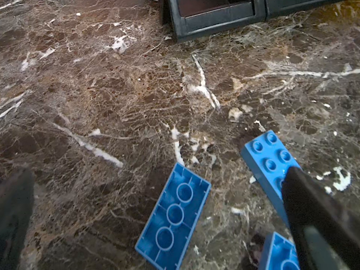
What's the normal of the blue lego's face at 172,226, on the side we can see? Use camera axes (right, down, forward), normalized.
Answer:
(0.05, -0.45, -0.89)
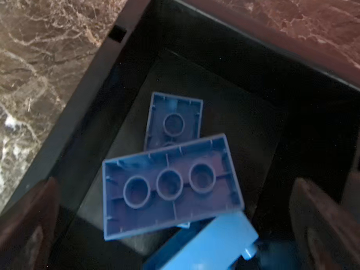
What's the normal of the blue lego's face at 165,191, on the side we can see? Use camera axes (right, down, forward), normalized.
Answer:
(0.02, -0.07, -1.00)
